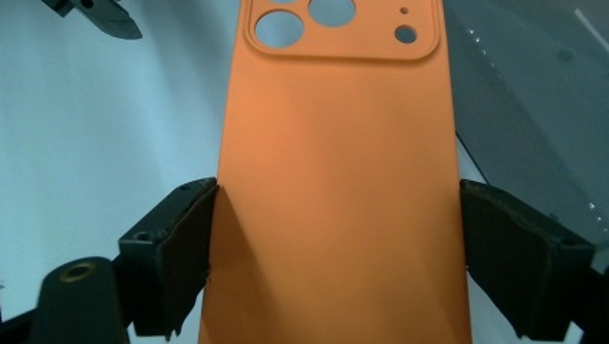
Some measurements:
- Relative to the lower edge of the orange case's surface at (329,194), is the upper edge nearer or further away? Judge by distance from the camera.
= Further away
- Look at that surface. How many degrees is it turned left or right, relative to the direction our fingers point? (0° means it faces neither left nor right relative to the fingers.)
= Left by 3°
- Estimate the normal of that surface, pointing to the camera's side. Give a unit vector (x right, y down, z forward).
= [-0.03, -0.23, -0.97]
